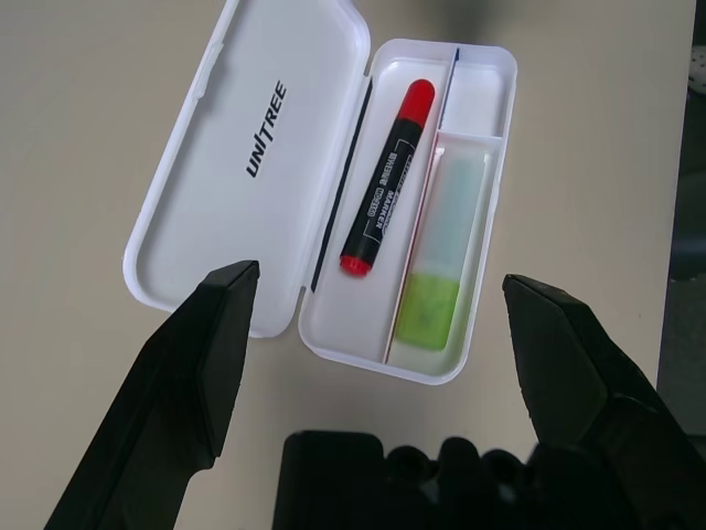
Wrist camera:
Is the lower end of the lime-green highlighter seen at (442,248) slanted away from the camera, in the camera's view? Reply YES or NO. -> NO
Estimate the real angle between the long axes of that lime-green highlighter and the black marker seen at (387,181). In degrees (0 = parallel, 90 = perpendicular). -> 7 degrees
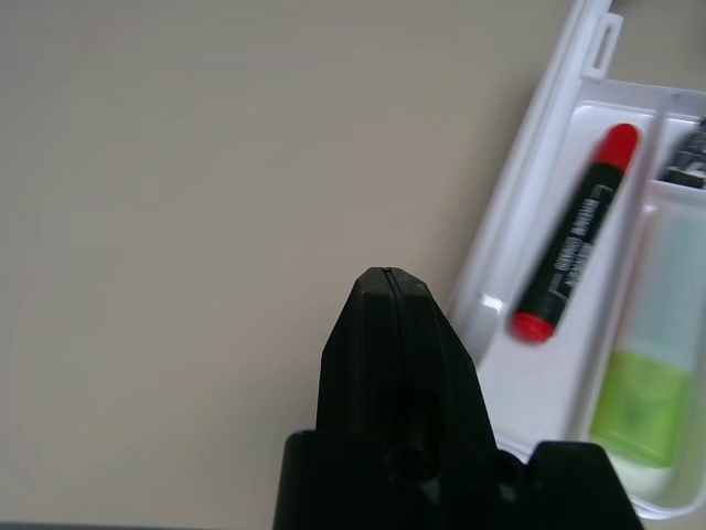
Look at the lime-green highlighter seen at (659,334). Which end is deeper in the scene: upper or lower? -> upper
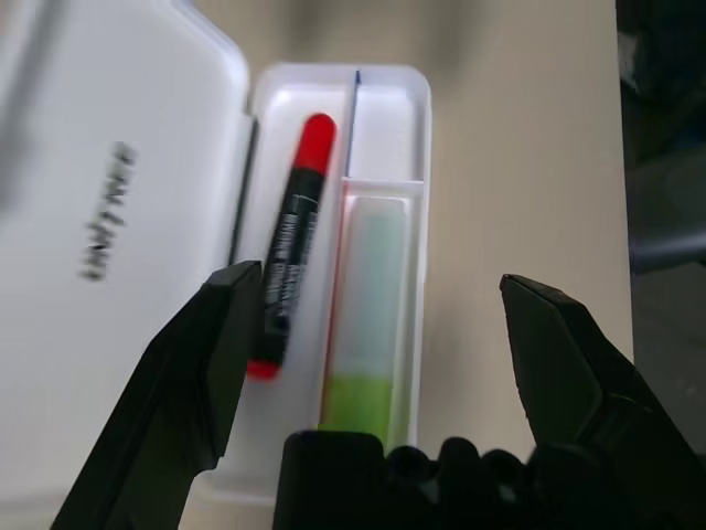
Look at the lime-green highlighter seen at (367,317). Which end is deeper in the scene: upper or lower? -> upper
